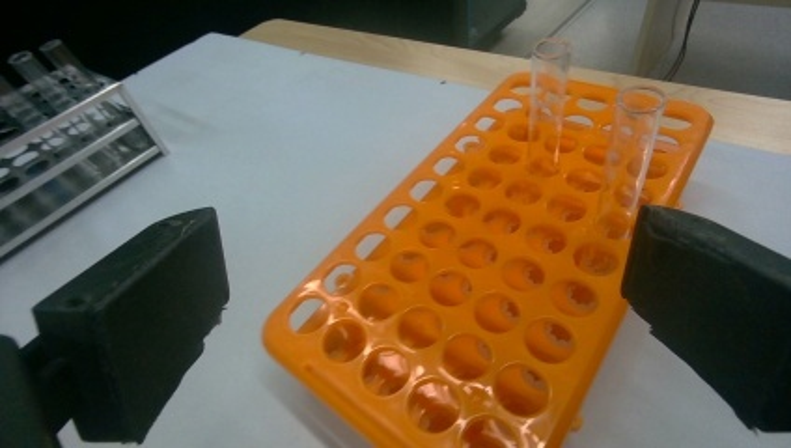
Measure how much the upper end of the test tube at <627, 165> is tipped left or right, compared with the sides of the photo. 12° right
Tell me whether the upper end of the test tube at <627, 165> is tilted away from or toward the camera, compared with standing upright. toward
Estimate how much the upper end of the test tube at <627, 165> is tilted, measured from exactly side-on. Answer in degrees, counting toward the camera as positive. 49
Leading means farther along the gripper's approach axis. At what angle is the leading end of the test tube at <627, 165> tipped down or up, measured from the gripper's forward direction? 55° down
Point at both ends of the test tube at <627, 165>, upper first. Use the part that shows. <643, 87> and <612, 238>
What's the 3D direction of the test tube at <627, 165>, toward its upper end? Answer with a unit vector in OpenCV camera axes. x=-0.29, y=-0.57, z=-0.76
